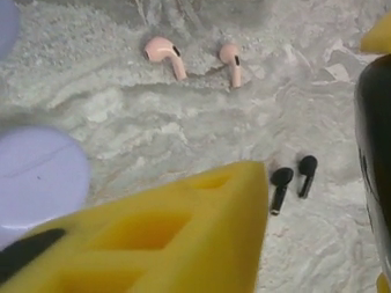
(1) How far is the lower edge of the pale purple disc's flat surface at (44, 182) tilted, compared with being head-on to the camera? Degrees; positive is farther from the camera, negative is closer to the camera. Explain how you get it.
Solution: Normal (right, down, forward): [0.57, -0.19, -0.80]
Result: -9
